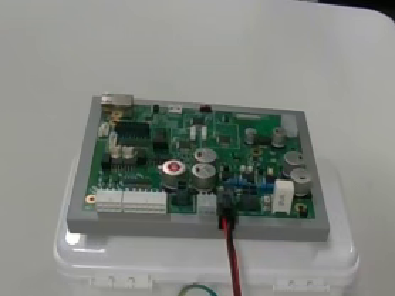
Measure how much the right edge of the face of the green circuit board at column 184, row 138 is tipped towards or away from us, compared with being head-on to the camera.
2 deg away.
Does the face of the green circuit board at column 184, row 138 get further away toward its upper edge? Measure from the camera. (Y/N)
Y
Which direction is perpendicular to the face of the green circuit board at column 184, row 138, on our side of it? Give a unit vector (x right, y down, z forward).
x=0.03, y=-0.82, z=-0.58
